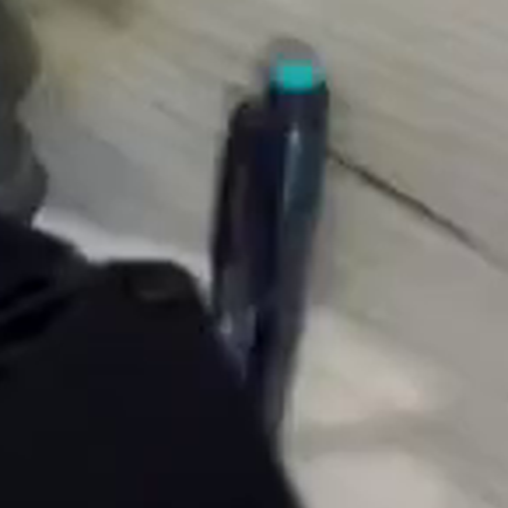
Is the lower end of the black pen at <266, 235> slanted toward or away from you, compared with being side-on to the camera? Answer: Away
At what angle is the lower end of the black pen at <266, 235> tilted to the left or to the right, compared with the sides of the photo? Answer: Left by 4°
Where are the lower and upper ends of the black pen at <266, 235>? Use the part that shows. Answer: <251, 429> and <281, 45>
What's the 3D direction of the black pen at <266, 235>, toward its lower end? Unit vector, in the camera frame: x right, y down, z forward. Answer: x=-0.07, y=0.82, z=0.56
